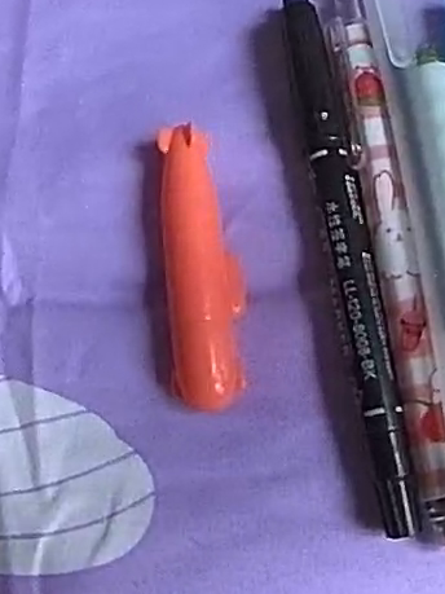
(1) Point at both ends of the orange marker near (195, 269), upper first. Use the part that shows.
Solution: (177, 124) and (216, 412)
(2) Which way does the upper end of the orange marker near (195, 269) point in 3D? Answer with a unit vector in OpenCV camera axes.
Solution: [-0.13, -0.97, 0.22]
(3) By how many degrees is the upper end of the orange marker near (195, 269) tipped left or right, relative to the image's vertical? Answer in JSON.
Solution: {"direction": "left", "degrees": 8}
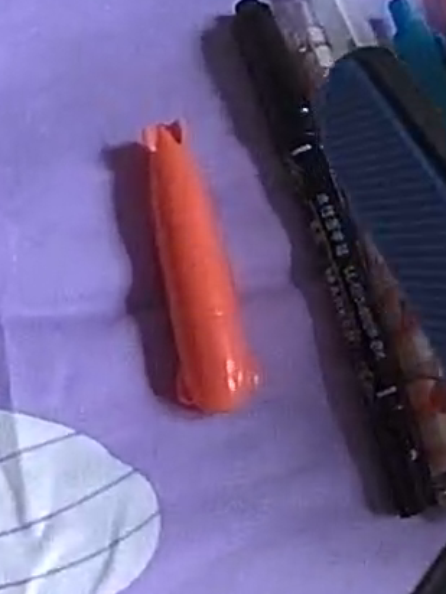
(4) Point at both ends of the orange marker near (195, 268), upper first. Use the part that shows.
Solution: (161, 123) and (227, 412)
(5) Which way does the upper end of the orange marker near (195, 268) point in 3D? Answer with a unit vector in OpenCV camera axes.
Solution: [-0.24, -0.94, 0.26]
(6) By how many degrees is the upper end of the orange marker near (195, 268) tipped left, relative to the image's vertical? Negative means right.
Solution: 13
